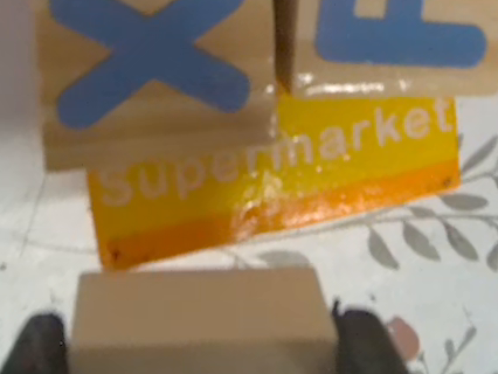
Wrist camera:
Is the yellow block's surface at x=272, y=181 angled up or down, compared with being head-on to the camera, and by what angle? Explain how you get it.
Normal (right, down, forward): (0.22, 0.45, -0.87)
Result: 27° down
